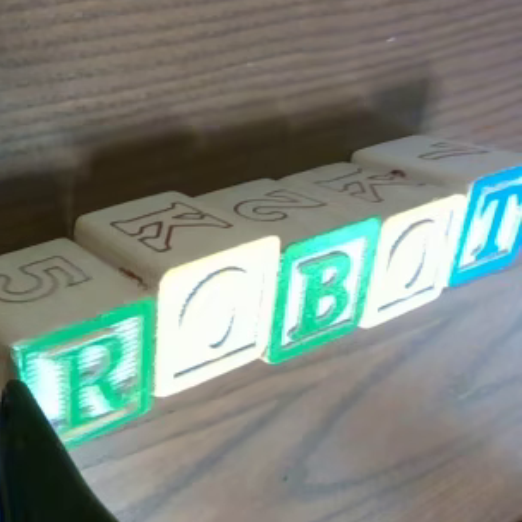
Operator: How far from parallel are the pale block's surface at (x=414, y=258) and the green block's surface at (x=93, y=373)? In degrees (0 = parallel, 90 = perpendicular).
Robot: 3 degrees
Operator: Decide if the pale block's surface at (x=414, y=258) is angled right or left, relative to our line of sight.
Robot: right
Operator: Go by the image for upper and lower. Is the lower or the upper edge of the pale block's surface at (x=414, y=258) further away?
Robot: lower
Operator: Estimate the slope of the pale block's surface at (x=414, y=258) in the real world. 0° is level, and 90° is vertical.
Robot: 1 degree
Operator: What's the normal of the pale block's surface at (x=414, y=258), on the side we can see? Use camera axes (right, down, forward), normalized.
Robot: [0.72, 0.37, -0.58]
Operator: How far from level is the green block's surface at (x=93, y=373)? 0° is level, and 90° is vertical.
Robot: 3 degrees
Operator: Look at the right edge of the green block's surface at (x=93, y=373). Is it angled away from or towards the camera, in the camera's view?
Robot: away
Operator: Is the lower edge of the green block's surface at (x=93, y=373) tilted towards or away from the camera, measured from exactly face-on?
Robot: away
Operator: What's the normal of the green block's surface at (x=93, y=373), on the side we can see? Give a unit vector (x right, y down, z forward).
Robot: [0.74, 0.33, -0.59]
